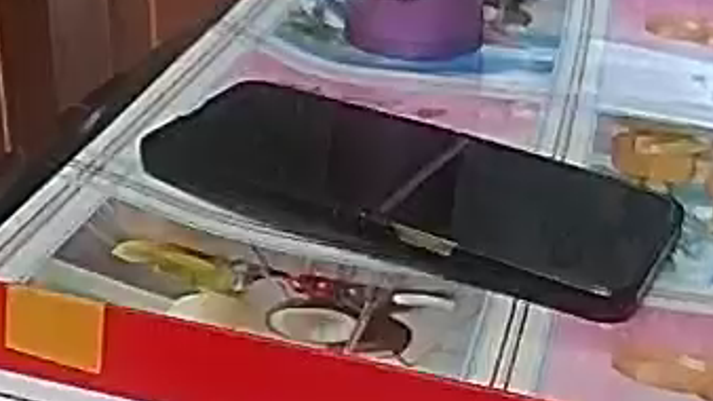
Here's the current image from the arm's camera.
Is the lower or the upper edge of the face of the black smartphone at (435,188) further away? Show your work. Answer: Normal (right, down, forward): (0.07, -0.89, -0.46)
Result: The upper edge
